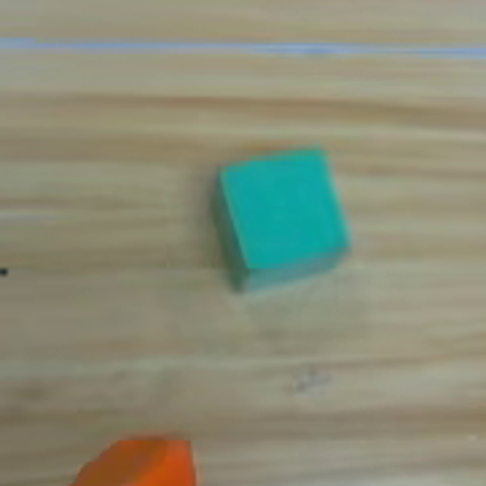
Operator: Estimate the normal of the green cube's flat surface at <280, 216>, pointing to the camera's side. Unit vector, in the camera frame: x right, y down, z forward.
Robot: (0.12, -0.27, -0.96)
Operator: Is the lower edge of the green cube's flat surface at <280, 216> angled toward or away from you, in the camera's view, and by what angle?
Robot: Toward me by 17°
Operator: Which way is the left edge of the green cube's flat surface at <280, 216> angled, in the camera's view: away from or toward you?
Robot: Toward me
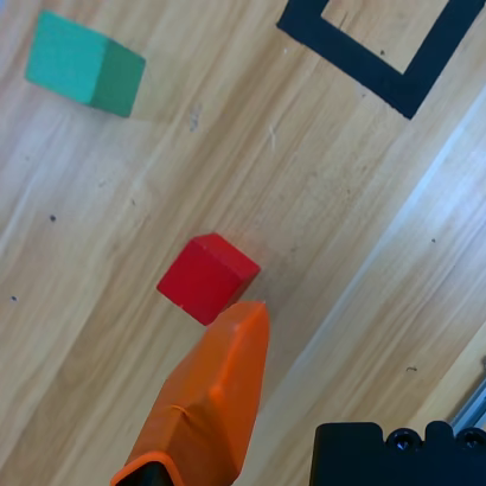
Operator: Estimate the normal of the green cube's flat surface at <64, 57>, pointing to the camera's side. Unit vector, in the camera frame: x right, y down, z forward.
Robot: (-0.31, 0.07, -0.95)
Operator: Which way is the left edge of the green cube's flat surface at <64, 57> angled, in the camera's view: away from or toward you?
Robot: Away from me
